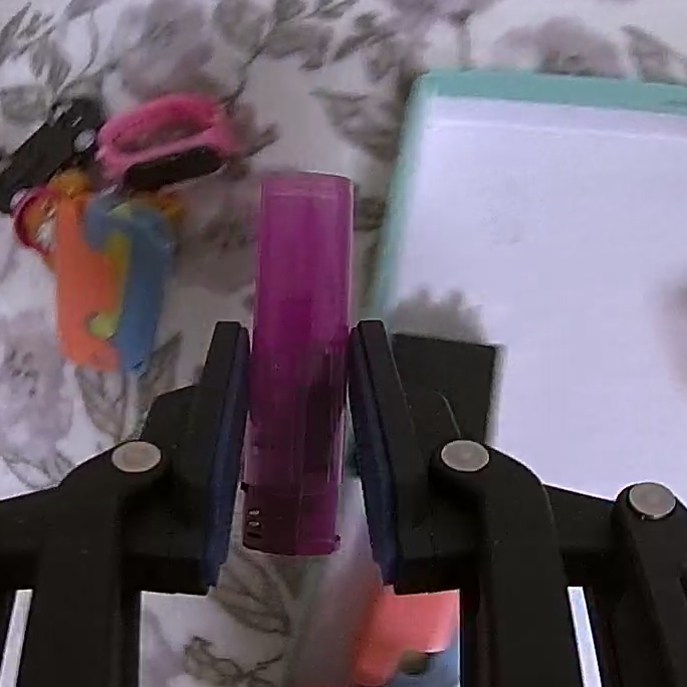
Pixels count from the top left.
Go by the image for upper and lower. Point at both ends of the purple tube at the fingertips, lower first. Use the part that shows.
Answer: 284,554 and 313,173
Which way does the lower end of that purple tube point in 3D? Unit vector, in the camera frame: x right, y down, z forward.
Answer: x=-0.06, y=1.00, z=0.00
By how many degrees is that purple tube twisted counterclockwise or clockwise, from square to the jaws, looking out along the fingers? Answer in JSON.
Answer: {"direction": "CW", "degrees": 5}
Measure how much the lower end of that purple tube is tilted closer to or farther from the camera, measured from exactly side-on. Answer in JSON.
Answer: {"direction": "farther", "degrees": 2}
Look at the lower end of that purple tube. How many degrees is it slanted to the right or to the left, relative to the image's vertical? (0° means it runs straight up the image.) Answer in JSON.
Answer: {"direction": "left", "degrees": 4}
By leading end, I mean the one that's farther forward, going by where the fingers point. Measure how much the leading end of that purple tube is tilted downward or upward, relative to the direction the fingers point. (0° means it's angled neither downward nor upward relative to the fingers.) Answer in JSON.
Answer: {"direction": "up", "degrees": 60}
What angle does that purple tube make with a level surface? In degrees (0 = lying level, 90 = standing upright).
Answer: 11 deg
